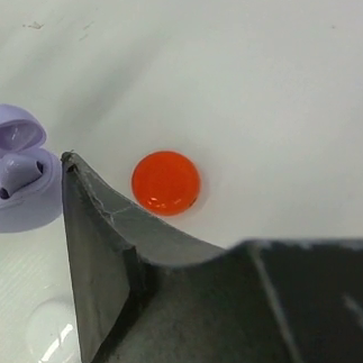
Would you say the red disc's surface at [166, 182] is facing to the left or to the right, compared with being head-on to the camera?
Left
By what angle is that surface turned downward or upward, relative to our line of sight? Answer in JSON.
{"direction": "up", "degrees": 21}
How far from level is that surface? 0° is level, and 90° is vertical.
1 deg
